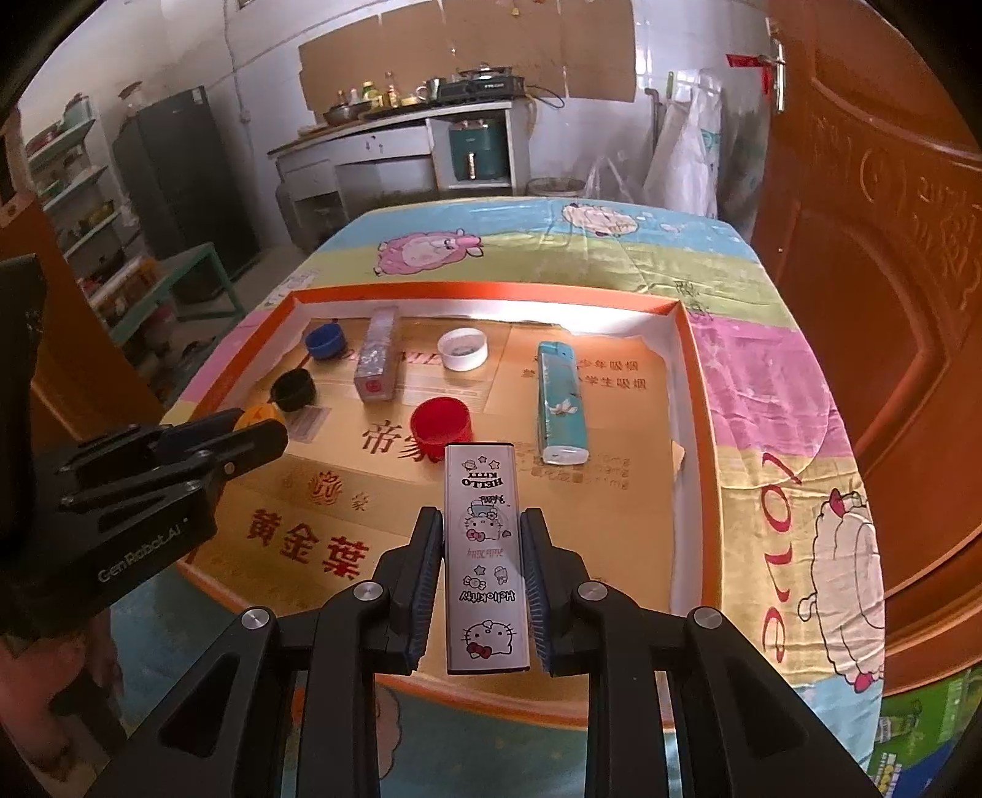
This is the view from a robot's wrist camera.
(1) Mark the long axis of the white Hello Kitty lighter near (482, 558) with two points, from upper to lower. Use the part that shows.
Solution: (478, 443) and (487, 673)
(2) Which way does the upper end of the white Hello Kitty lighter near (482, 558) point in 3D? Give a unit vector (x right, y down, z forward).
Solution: x=-0.05, y=-0.81, z=0.58
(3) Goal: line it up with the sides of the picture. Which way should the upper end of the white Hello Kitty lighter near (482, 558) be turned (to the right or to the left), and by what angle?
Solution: turn it 2° to the right
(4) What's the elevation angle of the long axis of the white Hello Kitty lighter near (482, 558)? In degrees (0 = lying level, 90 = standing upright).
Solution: 8°
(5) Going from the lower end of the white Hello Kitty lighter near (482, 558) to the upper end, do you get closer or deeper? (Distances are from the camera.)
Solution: deeper
